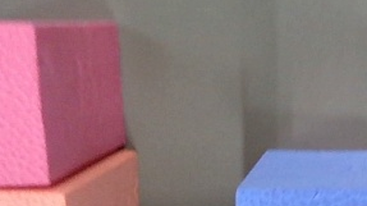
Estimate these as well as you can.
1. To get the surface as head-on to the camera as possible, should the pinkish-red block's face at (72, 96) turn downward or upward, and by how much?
Turn it 3° downward.
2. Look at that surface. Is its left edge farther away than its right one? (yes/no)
No.
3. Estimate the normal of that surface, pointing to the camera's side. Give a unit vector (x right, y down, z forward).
(0.94, -0.02, -0.33)
